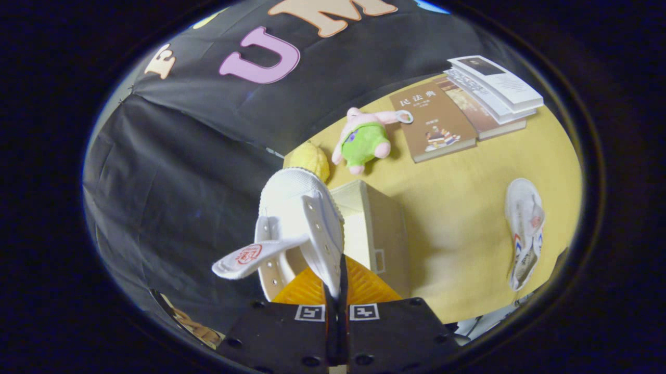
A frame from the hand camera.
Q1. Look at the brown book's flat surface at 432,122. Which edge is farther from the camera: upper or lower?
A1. upper

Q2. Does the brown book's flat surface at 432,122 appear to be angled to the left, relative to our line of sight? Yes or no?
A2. yes

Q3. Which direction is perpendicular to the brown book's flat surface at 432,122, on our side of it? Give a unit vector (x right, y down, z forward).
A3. [-0.65, -0.32, -0.69]

